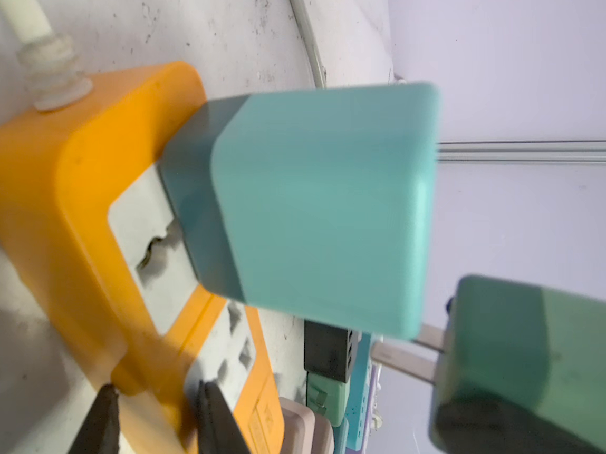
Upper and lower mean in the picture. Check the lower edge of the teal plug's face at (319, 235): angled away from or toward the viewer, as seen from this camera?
away from the viewer

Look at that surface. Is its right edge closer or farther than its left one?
closer

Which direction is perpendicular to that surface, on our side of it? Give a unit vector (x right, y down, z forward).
x=-0.25, y=0.63, z=-0.74

